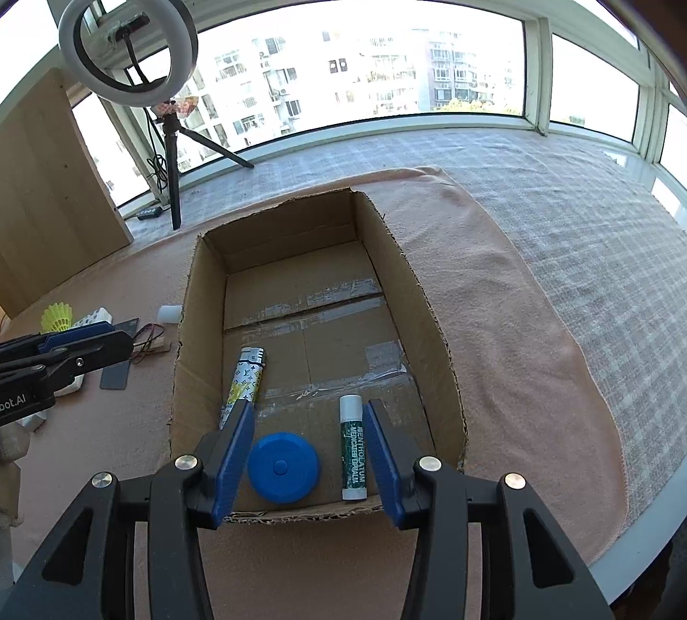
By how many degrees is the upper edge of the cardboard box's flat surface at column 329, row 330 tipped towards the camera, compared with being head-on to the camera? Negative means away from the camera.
-33
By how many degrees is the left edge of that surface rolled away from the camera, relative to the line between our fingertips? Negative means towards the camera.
14
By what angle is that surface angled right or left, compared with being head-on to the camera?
12 deg left
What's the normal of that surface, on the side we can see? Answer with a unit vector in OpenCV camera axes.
x=-0.13, y=-0.59, z=-0.79
